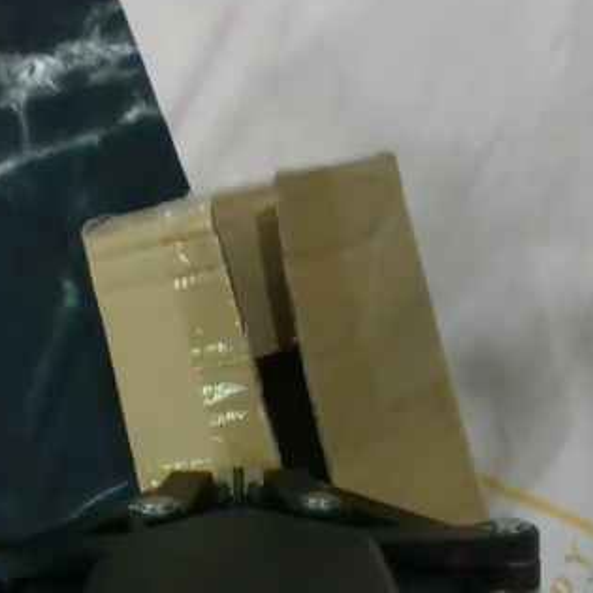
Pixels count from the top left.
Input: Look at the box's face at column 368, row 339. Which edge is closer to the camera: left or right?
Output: The left edge.
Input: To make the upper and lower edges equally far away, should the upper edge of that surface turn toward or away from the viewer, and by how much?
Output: Turn it toward the viewer by 3 degrees.
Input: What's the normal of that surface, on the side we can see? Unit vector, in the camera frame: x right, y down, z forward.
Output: (0.54, -0.08, -0.84)
